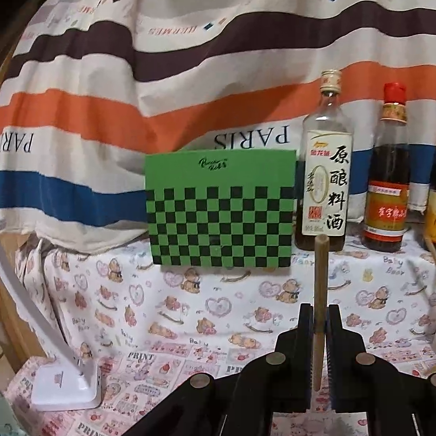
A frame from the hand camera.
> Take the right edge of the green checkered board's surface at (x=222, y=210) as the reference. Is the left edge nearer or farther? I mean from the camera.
farther
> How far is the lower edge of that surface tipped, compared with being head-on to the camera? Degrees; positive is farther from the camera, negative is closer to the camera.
12
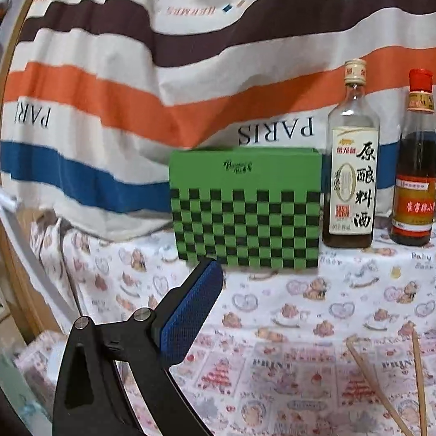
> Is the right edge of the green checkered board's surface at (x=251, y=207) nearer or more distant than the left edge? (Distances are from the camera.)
nearer
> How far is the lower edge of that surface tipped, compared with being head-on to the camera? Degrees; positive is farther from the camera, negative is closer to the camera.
17
